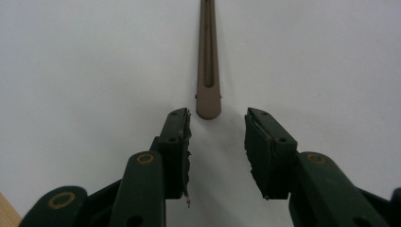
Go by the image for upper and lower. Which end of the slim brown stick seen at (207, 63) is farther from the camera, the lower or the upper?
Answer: upper
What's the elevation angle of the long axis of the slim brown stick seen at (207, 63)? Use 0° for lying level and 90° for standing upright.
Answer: 9°
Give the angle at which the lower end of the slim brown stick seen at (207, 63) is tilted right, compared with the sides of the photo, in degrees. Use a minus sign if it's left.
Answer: 1
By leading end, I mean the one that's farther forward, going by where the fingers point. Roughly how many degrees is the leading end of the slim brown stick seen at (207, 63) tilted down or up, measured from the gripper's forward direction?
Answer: 60° up
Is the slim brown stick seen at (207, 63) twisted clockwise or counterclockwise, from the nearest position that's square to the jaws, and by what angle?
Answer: 0°
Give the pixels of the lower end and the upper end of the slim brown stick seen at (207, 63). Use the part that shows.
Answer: (208, 119) and (207, 0)
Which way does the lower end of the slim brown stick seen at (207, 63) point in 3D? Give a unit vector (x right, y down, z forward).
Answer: x=0.00, y=0.98, z=-0.20
